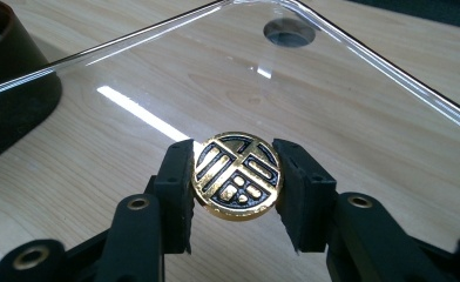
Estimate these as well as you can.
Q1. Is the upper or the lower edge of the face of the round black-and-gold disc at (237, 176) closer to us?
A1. Lower

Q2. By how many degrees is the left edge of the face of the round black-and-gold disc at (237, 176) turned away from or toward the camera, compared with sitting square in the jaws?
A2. 5° away

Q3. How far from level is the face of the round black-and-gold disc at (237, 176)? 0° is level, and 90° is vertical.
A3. 3°

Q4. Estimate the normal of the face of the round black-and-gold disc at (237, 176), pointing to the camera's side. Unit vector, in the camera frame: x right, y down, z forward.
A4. [-0.01, -0.52, -0.85]

